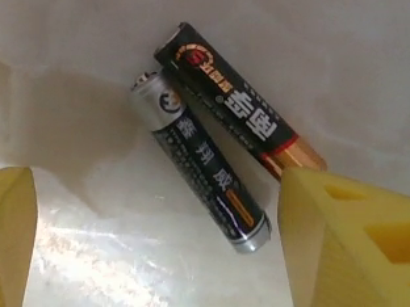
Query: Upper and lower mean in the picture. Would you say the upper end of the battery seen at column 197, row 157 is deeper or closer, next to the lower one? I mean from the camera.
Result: Closer.
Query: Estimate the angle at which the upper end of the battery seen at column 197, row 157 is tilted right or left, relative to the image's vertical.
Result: Left by 35 degrees.
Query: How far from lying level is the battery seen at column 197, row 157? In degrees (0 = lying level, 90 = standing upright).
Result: 1 degree.
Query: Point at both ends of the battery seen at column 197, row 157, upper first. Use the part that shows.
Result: column 141, row 76 and column 260, row 247
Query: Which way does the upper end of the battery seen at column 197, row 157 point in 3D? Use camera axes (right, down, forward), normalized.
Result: [-0.55, -0.77, -0.34]
